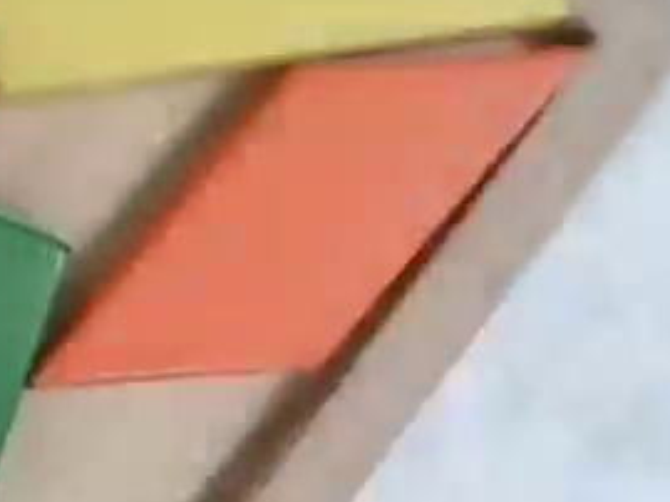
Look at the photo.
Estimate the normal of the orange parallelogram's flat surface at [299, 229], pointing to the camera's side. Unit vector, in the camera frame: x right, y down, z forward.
x=0.36, y=-0.05, z=-0.93

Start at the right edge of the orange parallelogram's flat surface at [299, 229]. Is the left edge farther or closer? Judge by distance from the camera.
Closer

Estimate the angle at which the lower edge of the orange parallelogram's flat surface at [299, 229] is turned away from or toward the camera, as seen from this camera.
4 degrees toward

